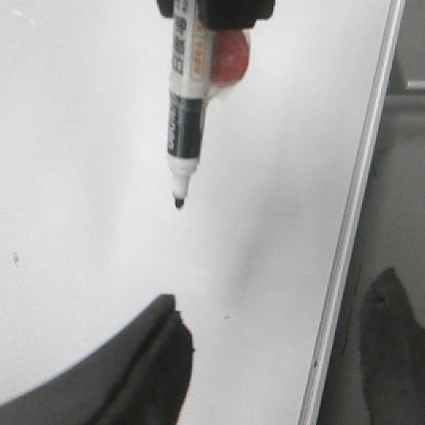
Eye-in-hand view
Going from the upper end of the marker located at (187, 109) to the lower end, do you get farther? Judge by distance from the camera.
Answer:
Yes.
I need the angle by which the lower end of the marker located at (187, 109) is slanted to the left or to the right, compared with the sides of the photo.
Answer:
6° left.
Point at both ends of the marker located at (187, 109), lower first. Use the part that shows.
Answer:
(177, 208) and (197, 0)
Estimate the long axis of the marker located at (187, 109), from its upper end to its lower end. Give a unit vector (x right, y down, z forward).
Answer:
[-0.12, 0.77, 0.62]
